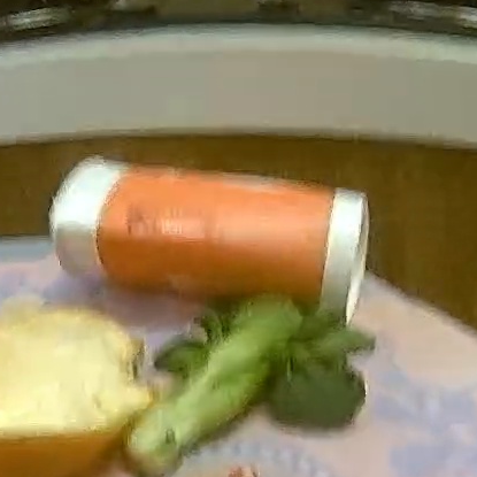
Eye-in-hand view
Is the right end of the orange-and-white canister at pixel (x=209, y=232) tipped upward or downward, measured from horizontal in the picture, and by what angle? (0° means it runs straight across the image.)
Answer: Downward by 9°.
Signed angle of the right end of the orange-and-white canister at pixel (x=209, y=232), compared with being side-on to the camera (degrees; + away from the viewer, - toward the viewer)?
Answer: -11
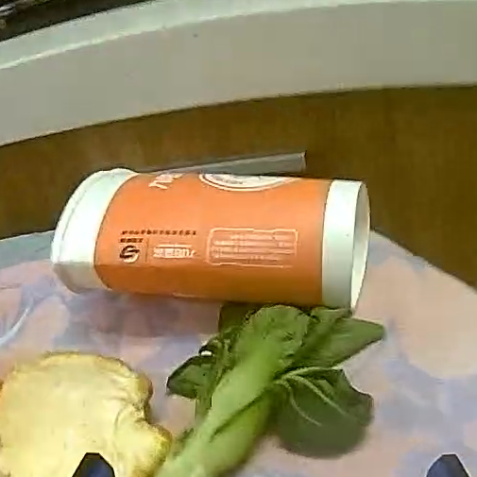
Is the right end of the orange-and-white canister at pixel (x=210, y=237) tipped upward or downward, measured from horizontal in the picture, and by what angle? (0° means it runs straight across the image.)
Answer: Downward by 5°.
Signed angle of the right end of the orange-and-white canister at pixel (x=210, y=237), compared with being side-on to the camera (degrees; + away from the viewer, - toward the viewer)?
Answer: -17
